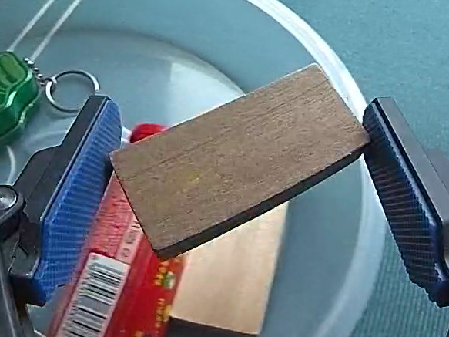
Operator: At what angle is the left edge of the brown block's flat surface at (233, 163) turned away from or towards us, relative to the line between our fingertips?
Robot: 5° towards
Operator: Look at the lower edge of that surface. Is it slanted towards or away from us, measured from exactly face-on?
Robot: Towards
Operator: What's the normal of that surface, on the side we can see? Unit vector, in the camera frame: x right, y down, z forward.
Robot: [0.08, -0.41, -0.91]
